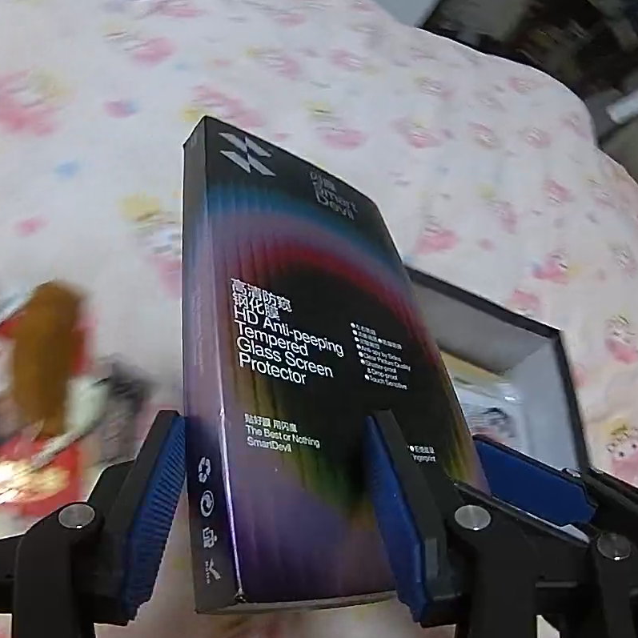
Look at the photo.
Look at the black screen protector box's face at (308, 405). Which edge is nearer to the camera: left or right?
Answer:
Left
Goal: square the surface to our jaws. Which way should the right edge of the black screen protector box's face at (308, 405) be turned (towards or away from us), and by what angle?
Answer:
Turn it 31° towards us
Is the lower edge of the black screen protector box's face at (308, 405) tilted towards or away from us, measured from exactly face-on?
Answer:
Towards
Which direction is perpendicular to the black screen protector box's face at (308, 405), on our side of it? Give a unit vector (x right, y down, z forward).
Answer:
(0.60, -0.50, -0.63)
